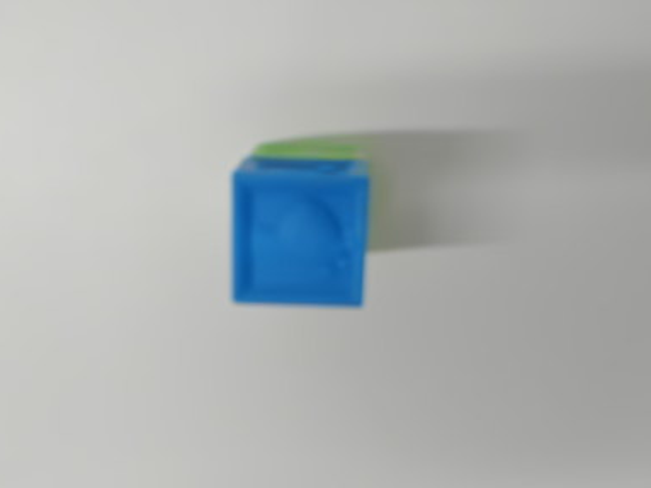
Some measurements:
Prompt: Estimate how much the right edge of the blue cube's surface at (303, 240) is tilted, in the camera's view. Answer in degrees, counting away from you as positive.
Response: -1

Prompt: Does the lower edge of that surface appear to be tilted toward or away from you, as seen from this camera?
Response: Away.

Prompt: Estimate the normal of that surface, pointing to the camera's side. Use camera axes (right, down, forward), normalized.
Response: (0.00, 0.17, -0.99)

